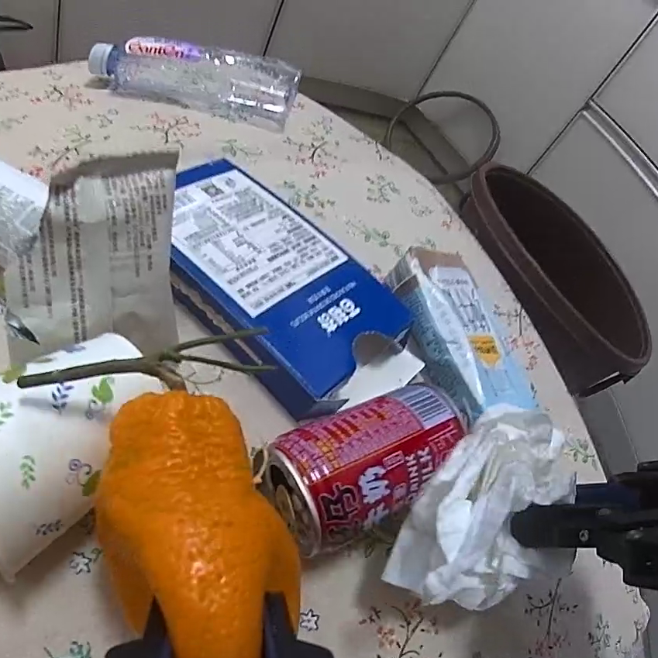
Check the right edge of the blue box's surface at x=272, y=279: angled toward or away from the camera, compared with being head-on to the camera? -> Away from the camera
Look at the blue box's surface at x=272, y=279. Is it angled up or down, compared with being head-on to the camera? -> Up
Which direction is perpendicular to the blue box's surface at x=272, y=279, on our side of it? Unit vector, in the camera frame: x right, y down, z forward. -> [0.38, -0.56, -0.74]
